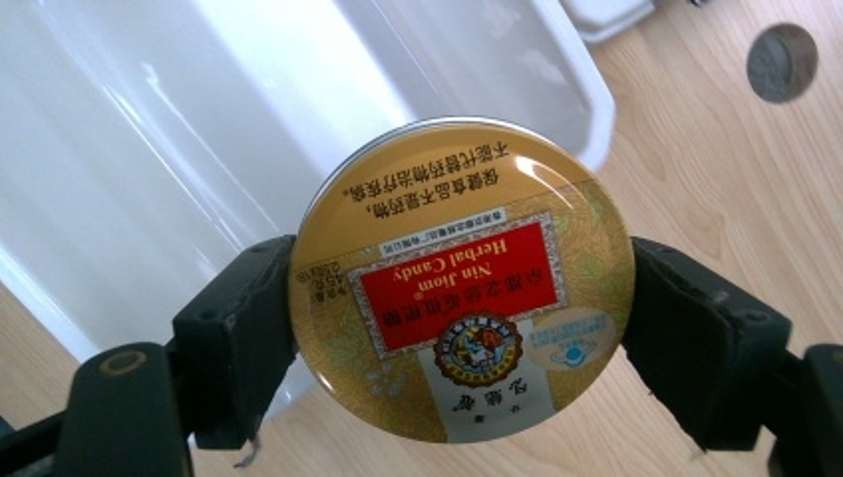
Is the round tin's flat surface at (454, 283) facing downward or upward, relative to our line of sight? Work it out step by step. Normal (right, down, forward): [0.05, 0.24, -0.97]
Result: Downward.
